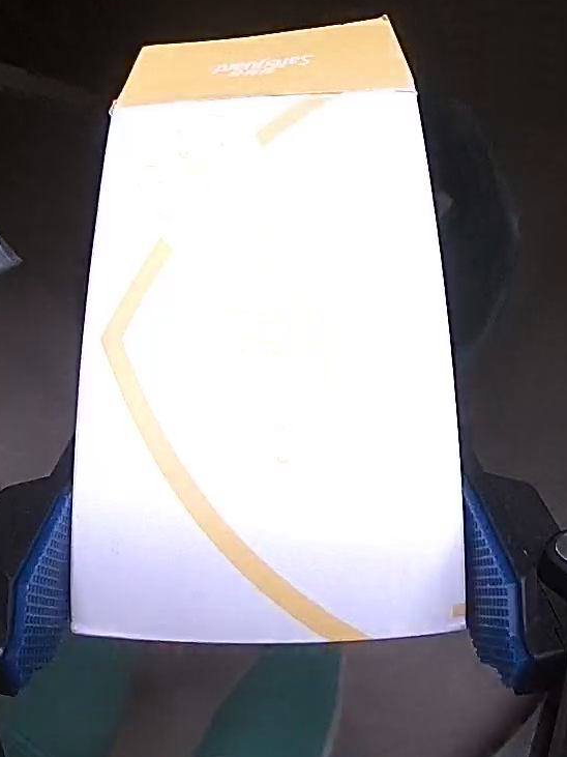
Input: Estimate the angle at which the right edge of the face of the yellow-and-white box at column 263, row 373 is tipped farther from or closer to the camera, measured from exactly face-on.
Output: 4 degrees closer
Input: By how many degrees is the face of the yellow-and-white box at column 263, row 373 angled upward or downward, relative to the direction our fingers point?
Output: 38 degrees up
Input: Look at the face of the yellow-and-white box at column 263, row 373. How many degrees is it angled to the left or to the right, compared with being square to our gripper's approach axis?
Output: 5 degrees left
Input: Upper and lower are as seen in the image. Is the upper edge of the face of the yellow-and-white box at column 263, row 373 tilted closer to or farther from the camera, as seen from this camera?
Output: farther
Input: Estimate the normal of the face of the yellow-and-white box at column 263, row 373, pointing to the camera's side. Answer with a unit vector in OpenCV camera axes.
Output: [-0.04, -0.23, -0.97]
